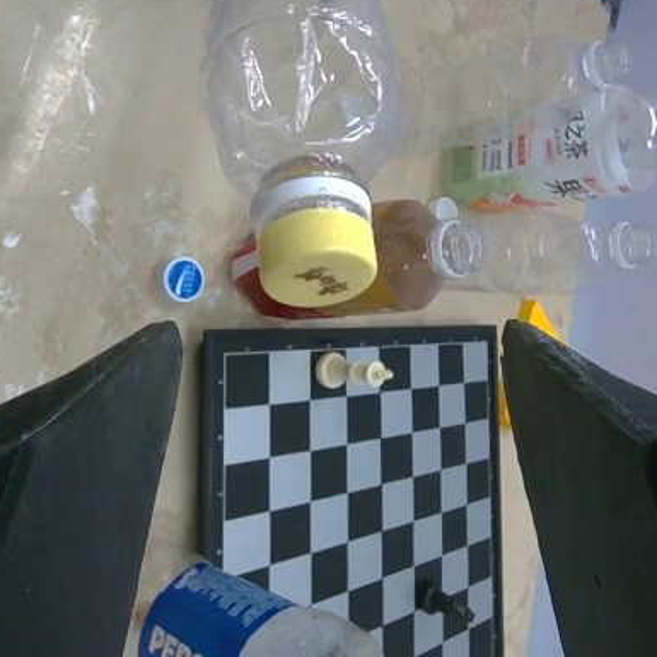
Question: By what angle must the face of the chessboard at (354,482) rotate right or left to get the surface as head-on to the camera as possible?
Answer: Turn it left by 44 degrees

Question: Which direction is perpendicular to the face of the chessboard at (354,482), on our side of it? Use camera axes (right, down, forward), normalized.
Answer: x=0.65, y=0.00, z=-0.76

